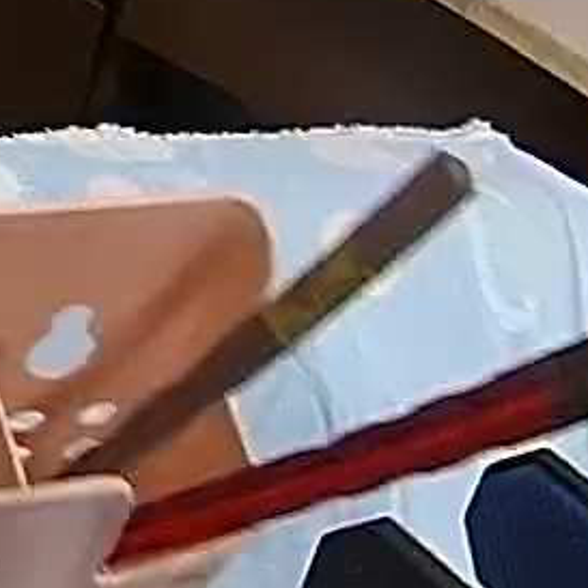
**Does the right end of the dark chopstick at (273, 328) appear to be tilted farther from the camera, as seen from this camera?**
No.

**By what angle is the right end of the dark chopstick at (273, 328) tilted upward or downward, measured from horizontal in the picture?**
Up by 39°.

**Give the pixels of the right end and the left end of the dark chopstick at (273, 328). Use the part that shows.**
(466, 165) and (71, 483)

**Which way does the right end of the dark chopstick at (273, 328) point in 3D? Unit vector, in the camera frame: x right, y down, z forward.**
(0.72, -0.56, -0.41)

